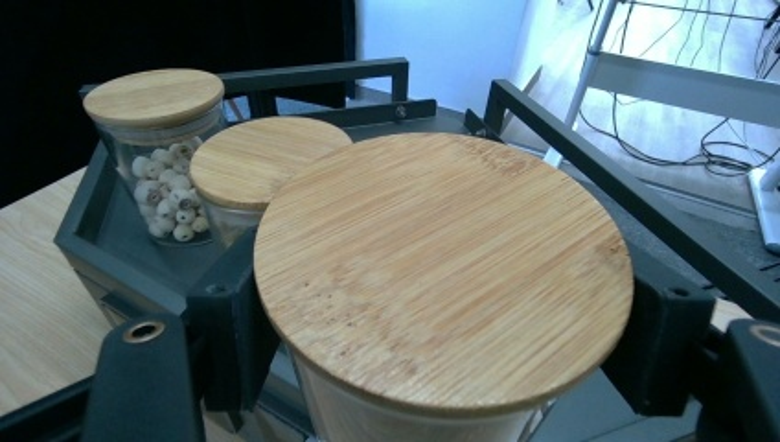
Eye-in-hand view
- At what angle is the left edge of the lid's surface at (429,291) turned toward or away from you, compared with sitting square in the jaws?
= 0 degrees
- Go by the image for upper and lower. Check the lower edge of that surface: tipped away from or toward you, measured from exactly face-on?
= Toward
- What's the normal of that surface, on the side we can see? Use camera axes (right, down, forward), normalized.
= x=0.01, y=-0.71, z=-0.70
